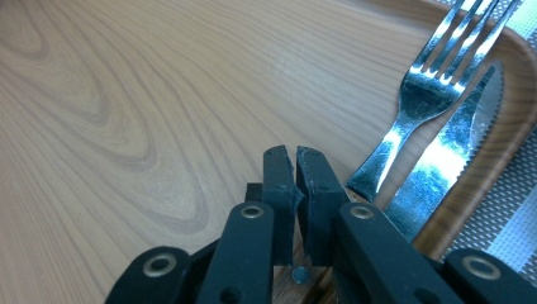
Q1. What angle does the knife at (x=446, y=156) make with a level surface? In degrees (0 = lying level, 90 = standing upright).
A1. 1°

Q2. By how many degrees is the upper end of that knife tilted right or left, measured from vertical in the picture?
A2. 34° right

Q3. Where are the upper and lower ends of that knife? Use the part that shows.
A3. (x=508, y=65) and (x=395, y=232)

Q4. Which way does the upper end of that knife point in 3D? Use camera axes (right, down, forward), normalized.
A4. x=0.59, y=-0.80, z=0.07

